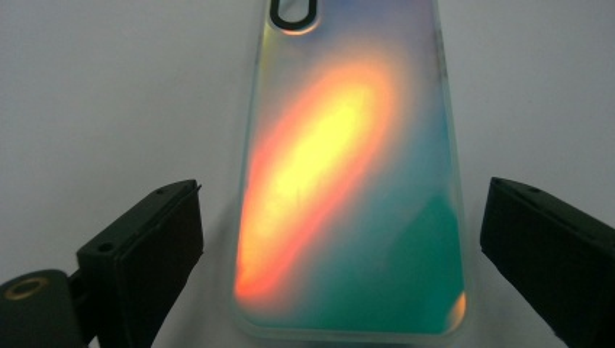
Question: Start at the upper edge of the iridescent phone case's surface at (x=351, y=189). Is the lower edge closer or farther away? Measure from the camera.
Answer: closer

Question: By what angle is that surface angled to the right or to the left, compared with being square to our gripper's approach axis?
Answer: left by 1°

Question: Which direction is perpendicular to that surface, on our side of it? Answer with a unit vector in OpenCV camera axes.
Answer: (-0.02, -0.31, -0.95)

